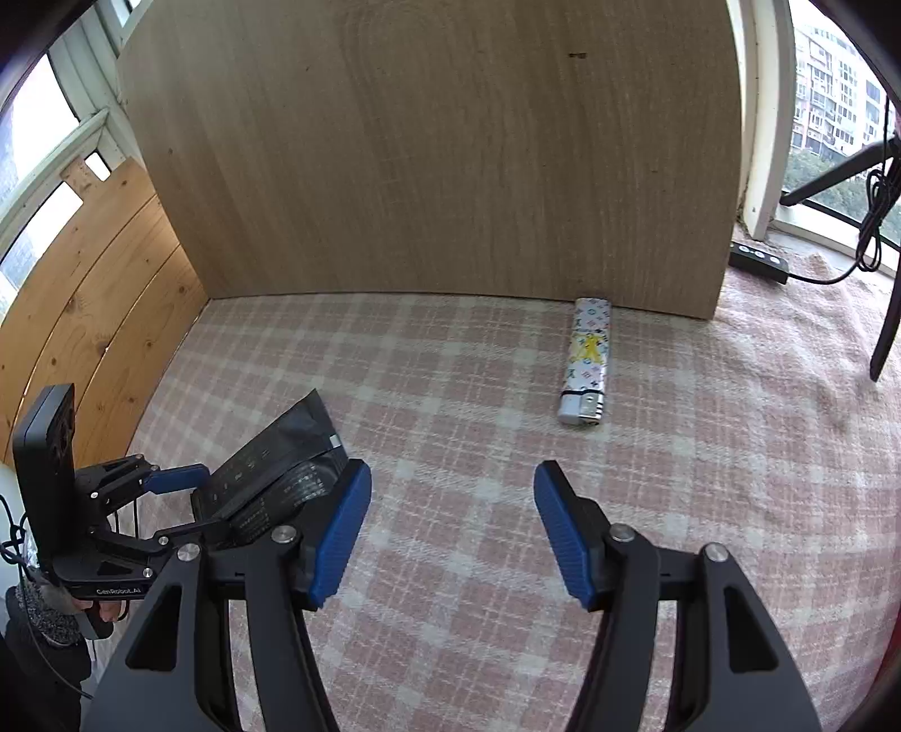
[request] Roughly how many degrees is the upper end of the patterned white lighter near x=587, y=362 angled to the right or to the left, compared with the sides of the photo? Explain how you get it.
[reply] Ends: upper x=593, y=298; lower x=578, y=425
Result: To the right by 7°
